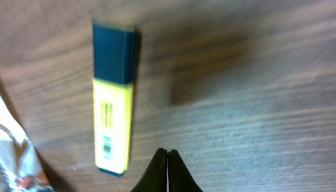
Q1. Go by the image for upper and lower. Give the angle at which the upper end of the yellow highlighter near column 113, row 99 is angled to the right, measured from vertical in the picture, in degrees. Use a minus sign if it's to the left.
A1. 1

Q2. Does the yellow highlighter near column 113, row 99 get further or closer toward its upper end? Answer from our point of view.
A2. closer

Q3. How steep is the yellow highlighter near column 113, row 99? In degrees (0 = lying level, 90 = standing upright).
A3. 1°

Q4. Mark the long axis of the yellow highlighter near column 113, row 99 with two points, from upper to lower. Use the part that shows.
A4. column 115, row 24 and column 112, row 176

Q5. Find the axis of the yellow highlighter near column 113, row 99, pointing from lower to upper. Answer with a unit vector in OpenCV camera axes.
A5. x=0.15, y=-0.89, z=-0.44

